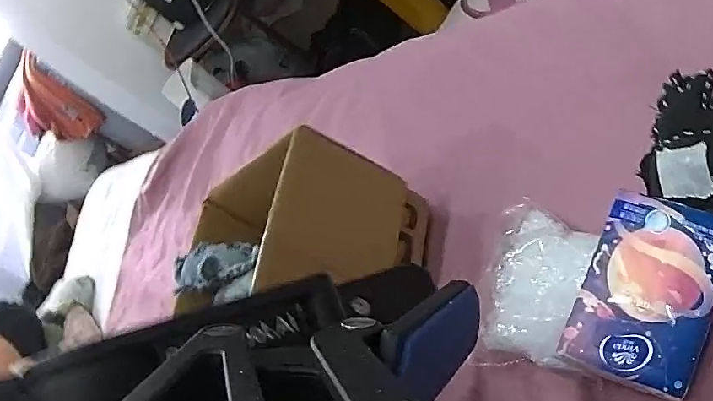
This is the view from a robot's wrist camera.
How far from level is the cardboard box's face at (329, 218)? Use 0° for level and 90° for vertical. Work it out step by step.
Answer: Normal (right, down, forward): (0.48, -0.31, -0.82)
Up: (-0.79, -0.38, -0.48)
Result: 82 degrees
